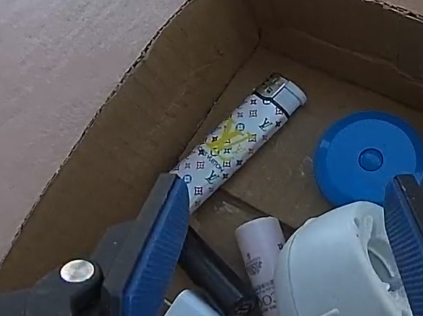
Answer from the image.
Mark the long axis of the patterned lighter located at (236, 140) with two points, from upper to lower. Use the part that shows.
(294, 82) and (178, 198)
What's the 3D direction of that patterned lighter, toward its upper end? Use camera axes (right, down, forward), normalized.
(0.71, -0.71, 0.04)
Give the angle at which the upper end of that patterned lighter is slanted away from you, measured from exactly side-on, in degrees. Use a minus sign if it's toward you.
6
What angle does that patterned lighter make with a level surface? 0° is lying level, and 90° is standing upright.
1°
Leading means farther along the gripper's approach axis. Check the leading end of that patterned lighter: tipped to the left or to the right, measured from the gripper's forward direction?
to the right
